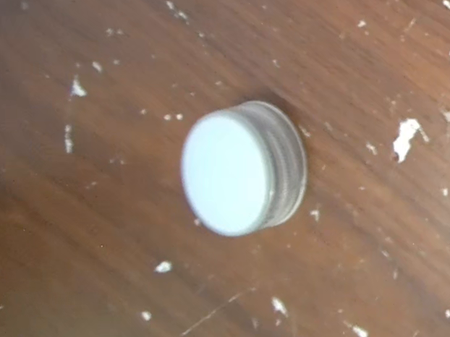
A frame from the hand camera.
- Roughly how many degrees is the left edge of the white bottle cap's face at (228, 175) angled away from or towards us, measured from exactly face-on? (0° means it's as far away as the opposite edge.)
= 52 deg away.
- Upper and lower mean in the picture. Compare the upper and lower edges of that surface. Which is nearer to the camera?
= Upper.
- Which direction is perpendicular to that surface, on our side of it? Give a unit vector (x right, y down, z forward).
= (-0.78, 0.19, -0.60)
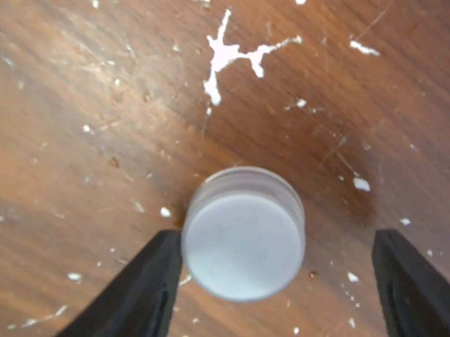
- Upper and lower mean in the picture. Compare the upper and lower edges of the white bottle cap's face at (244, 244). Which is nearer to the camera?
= Upper.
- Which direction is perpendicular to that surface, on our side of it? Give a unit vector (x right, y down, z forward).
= (-0.12, 0.42, -0.90)
